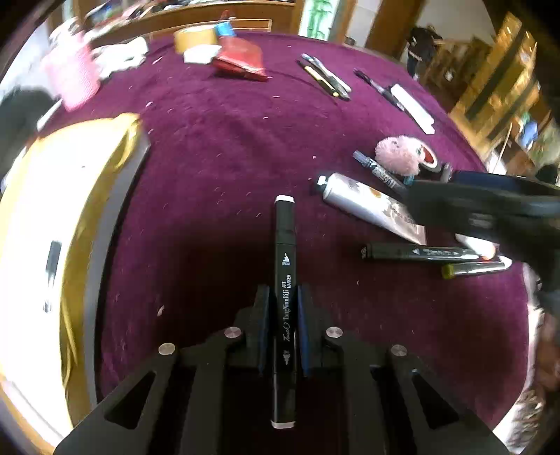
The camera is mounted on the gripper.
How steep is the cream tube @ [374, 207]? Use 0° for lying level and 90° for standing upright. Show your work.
Ends: right [428, 239]; left [318, 179]
Axis, left to right (right, down, forward): (0.92, 0.39, 0.07)
Up: (0.13, -0.44, -0.89)
Result: 6 degrees.
